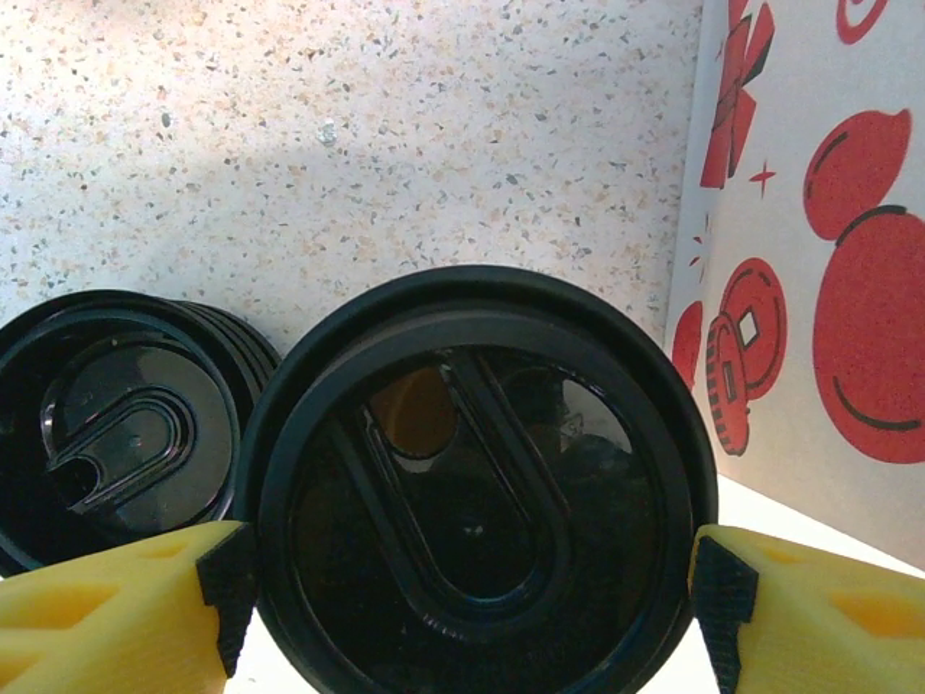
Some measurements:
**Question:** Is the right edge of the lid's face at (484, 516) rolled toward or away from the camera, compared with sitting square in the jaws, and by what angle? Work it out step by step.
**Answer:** Normal (right, down, forward): [-0.03, 0.02, -1.00]
Line between the fingertips: [1.00, 0.00, -0.02]
Result: 0°

